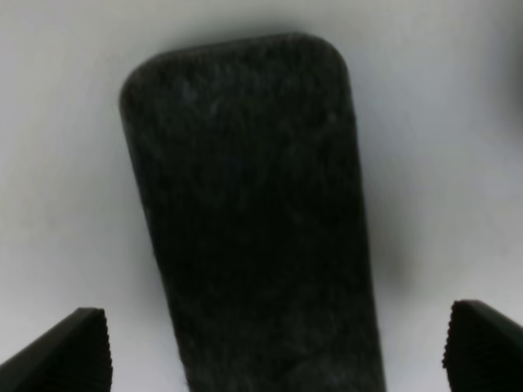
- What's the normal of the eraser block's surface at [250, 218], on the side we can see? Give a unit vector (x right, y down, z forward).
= [0.04, 0.27, -0.96]
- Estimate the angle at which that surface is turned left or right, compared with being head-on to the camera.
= 1° right
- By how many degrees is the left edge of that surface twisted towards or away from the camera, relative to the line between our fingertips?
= 2° towards
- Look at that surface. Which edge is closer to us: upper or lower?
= upper
